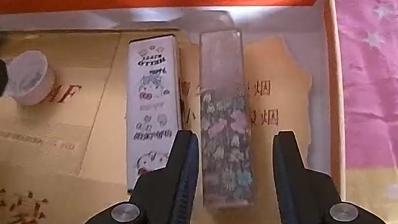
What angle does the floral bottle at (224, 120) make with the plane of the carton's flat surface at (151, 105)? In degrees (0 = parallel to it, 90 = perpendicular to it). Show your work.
Ends: upper (218, 30); lower (232, 209)
Axis, lower to upper (right, down, forward): x=-0.03, y=-0.89, z=0.46
Other normal: x=-0.19, y=-0.45, z=-0.87
Result: 0 degrees.
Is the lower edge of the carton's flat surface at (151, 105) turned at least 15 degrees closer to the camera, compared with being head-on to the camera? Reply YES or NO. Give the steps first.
Normal (right, down, forward): x=-0.19, y=-0.45, z=-0.87
Result: YES
